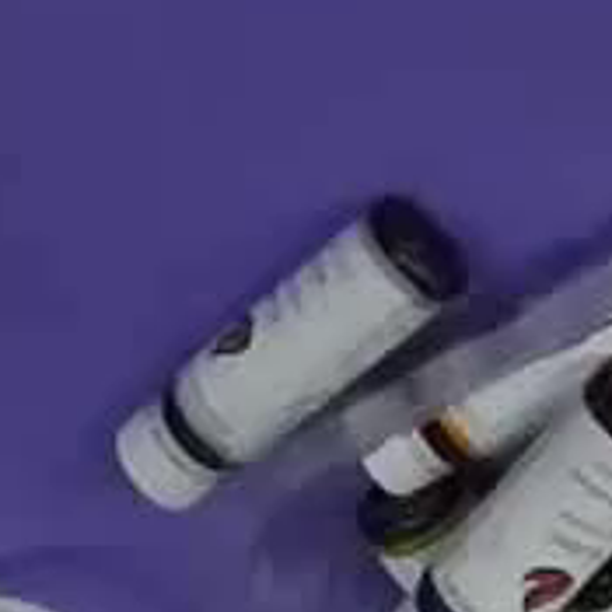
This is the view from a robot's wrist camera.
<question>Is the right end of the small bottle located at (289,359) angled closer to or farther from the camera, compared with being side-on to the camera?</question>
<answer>Closer to the camera.</answer>
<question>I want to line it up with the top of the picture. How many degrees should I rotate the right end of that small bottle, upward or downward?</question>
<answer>Turn it downward by 40°.</answer>
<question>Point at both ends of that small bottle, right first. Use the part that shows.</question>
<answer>(444,229) and (136,487)</answer>
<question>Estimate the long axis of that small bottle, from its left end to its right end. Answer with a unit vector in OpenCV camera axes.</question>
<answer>x=0.68, y=-0.59, z=-0.43</answer>
